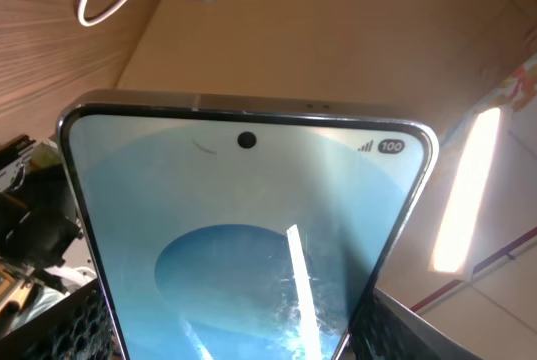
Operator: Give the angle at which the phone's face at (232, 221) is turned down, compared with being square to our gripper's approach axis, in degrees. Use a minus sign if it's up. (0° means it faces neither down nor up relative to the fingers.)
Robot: 6
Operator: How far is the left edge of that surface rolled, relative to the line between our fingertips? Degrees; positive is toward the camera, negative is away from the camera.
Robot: 0
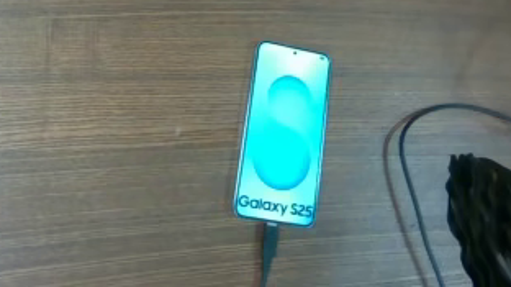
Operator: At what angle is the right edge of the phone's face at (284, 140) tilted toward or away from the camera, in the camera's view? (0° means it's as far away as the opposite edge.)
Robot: 21° away
